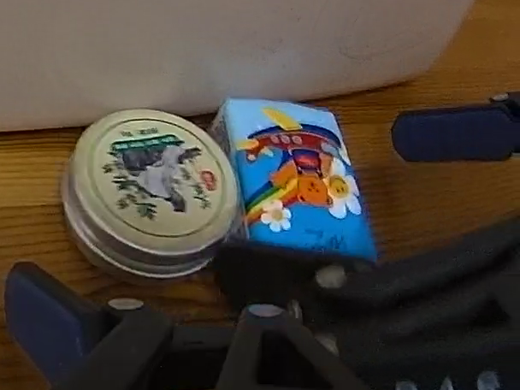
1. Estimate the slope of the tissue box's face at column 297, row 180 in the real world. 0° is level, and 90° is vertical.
1 deg
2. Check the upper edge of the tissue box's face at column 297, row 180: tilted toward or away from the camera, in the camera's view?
away
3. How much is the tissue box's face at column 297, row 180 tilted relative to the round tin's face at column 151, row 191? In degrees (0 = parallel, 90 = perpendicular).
2 deg
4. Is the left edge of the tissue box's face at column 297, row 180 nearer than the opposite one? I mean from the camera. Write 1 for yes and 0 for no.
1
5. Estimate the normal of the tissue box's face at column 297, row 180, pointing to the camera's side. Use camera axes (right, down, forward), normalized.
[0.39, -0.55, -0.74]
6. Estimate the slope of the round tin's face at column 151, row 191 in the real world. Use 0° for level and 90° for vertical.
2 deg
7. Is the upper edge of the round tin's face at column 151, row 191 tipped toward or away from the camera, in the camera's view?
away
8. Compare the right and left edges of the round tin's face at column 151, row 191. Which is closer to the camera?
left
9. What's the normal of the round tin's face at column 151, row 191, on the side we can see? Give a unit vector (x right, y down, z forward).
[0.42, -0.56, -0.72]
